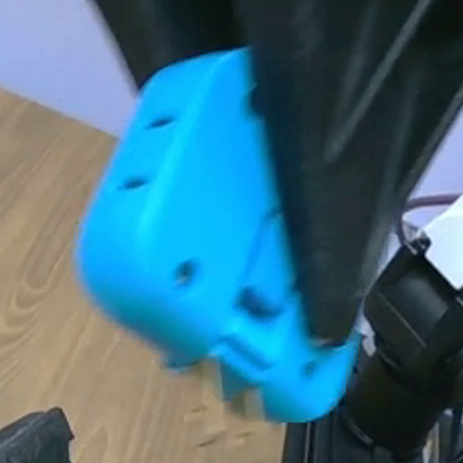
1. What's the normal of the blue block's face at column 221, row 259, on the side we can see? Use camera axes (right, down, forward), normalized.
x=0.73, y=-0.02, z=-0.68
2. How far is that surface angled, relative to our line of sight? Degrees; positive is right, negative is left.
46
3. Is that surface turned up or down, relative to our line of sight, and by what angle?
0°
